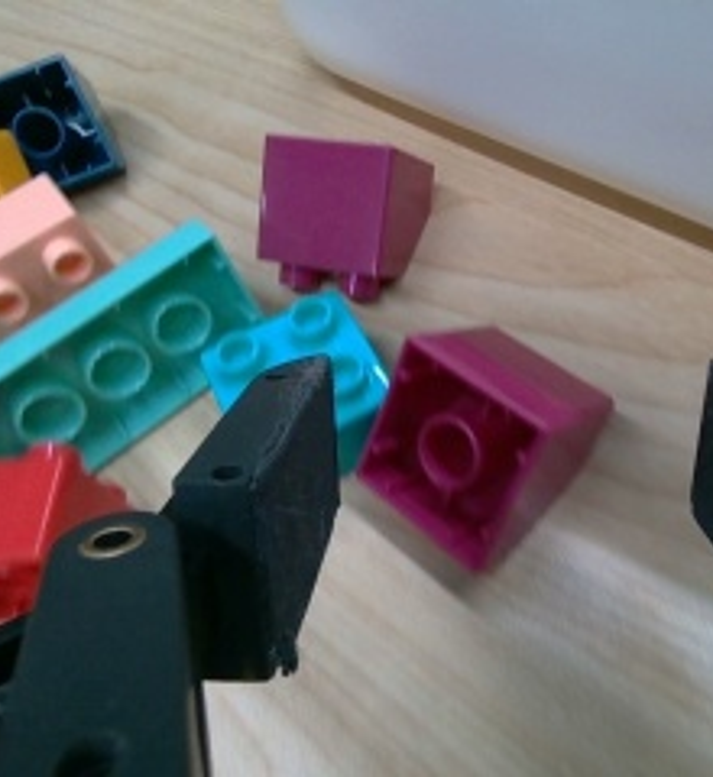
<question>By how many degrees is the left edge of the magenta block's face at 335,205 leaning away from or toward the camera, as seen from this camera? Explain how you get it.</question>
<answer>Normal (right, down, forward): (-0.39, 0.19, -0.90)
Result: away by 24°</answer>
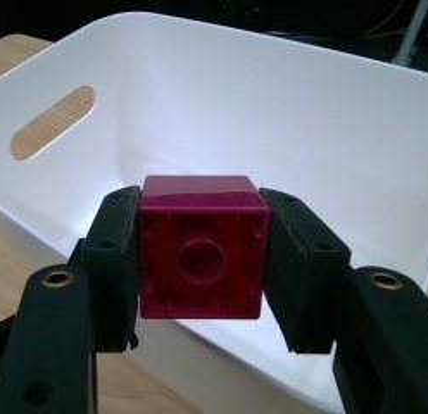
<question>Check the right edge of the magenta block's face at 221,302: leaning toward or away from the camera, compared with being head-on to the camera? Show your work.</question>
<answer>Normal (right, down, forward): (0.12, 0.24, -0.96)
Result: away</answer>
